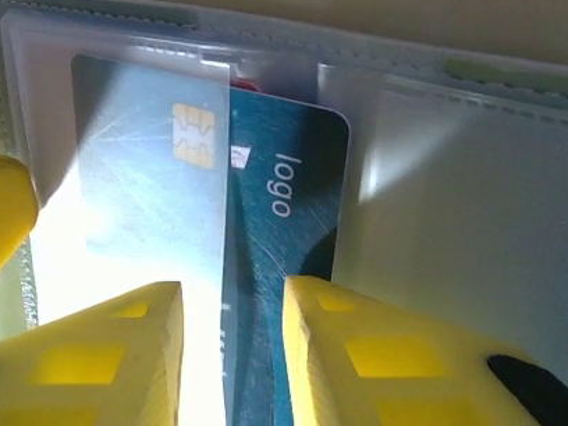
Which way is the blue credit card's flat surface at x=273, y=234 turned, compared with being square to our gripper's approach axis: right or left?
Left.
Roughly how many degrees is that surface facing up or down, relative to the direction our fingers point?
Up by 6°.
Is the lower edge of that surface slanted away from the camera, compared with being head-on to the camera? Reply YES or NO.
YES
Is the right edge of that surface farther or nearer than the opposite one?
Nearer.
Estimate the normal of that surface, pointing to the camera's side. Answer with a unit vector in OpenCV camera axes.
x=-0.38, y=0.47, z=-0.79
